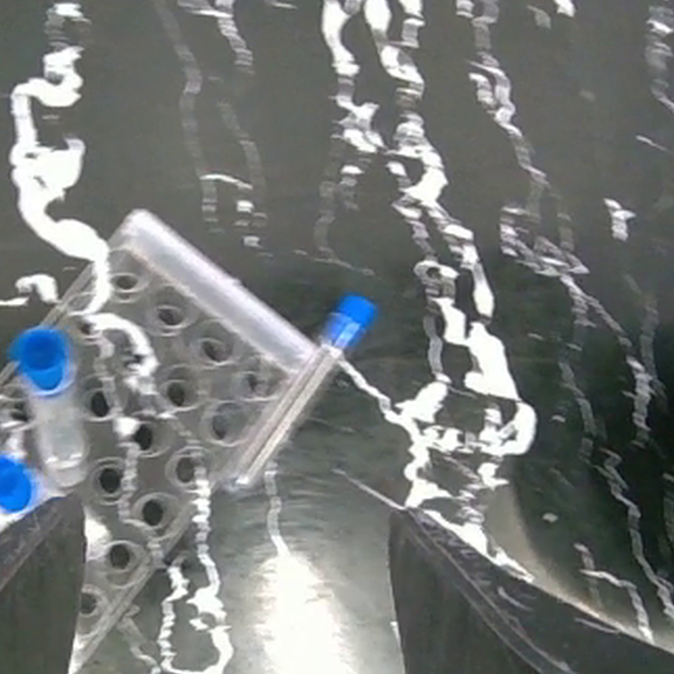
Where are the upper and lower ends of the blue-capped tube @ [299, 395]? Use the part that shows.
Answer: [367, 300] and [231, 490]
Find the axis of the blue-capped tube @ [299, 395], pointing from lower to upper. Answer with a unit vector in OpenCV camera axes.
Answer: (0.56, -0.79, 0.23)
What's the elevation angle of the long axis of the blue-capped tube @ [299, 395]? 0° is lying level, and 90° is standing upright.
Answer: 3 deg
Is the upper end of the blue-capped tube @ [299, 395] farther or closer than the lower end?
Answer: farther
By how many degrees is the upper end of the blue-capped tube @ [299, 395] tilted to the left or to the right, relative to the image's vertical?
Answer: 35 deg right
